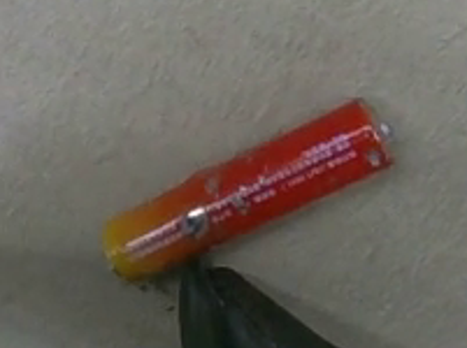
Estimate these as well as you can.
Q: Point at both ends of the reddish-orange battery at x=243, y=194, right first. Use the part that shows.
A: x=383, y=129 and x=107, y=257
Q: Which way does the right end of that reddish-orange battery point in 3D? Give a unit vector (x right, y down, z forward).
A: x=0.88, y=-0.42, z=-0.23
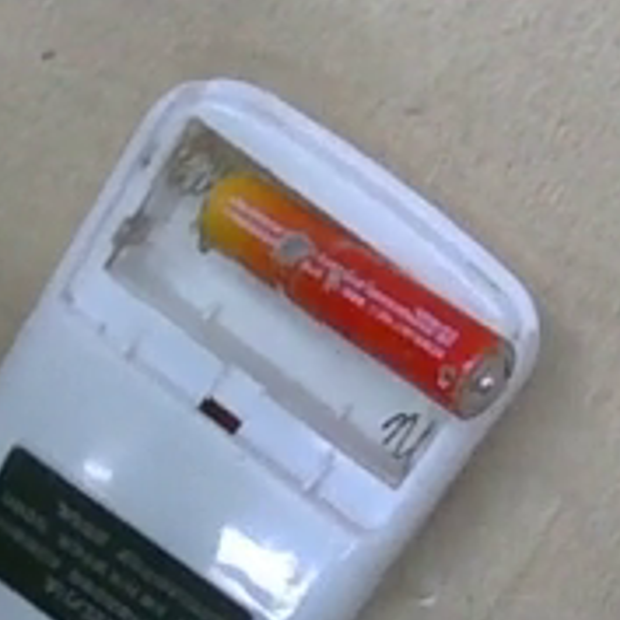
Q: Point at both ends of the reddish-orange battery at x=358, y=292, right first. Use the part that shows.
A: x=502, y=391 and x=209, y=190
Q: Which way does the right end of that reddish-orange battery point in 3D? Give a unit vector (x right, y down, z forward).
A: x=0.82, y=0.55, z=-0.16
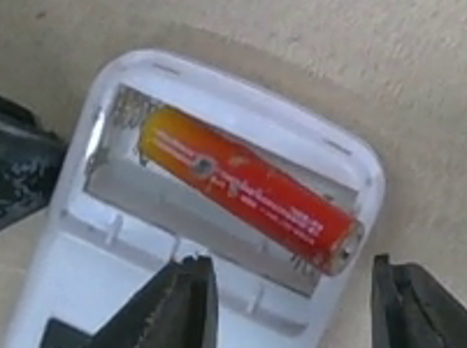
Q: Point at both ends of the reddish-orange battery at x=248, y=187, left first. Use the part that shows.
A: x=143, y=122 and x=354, y=251
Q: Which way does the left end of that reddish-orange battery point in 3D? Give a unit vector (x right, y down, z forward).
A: x=-0.84, y=-0.52, z=0.15
